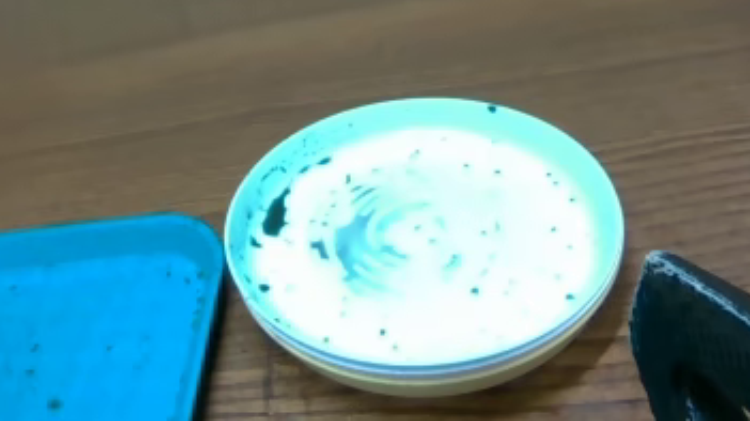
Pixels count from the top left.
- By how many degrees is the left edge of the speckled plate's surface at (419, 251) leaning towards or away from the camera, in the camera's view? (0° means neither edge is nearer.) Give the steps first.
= Normal (right, down, forward): (-0.11, -0.75, -0.66)
Result: 6° away from the camera
